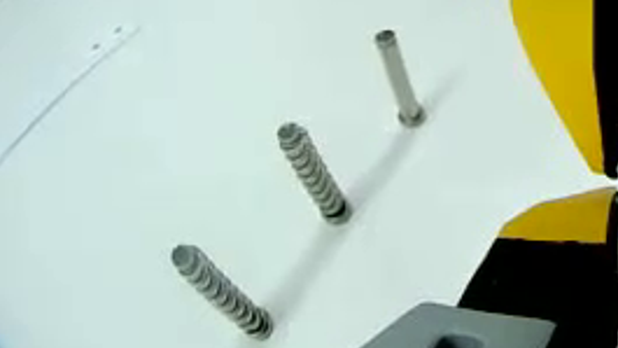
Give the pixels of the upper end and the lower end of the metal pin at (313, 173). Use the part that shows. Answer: (285, 123) and (343, 220)
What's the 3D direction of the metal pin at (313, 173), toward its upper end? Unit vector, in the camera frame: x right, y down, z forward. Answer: (-0.37, -0.62, -0.69)
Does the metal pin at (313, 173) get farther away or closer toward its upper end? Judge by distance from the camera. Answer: closer
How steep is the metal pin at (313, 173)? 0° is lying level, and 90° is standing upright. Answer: 89°
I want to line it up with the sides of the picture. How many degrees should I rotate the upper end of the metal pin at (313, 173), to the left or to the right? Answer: turn it 31° to the right
